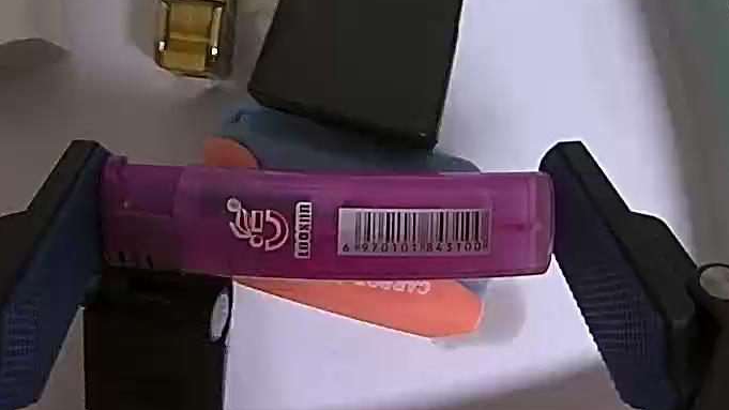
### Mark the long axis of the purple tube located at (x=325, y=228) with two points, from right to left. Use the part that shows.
(x=552, y=221) and (x=99, y=214)

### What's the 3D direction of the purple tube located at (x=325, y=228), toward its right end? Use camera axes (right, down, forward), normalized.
(1.00, 0.01, 0.03)

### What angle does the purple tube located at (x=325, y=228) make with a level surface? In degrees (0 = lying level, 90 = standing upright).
4°

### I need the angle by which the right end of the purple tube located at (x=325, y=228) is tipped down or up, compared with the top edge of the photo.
1° down

